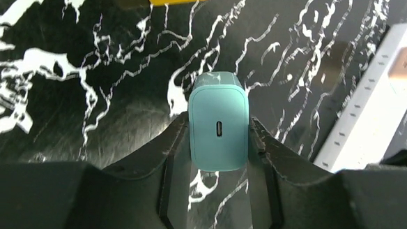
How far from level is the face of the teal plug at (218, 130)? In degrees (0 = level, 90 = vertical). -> 36 degrees.
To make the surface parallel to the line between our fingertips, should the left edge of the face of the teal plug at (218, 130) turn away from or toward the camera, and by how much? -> Turn it away from the camera by 2 degrees.
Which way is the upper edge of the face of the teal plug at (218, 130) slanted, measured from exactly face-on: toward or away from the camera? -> Toward.
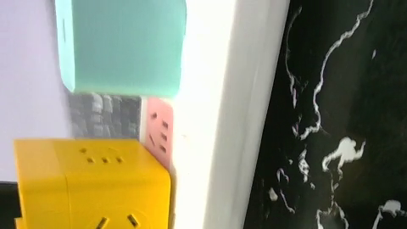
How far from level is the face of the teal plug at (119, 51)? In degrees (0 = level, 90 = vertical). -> 89 degrees.
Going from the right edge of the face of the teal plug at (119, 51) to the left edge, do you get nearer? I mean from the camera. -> Yep.
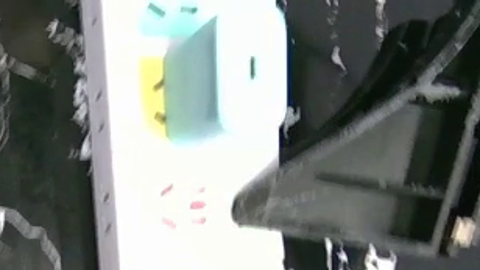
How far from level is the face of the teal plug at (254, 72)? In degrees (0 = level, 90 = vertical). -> 13 degrees.
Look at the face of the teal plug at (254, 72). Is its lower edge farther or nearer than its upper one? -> Nearer.
